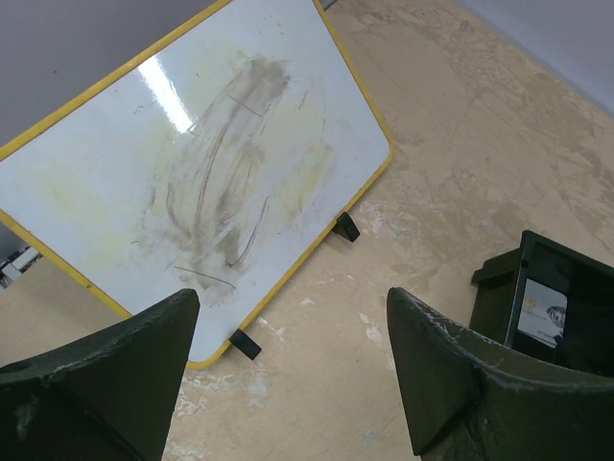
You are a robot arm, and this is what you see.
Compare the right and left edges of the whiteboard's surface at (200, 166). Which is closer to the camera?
left
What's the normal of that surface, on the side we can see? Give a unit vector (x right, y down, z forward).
(0.56, 0.11, -0.82)
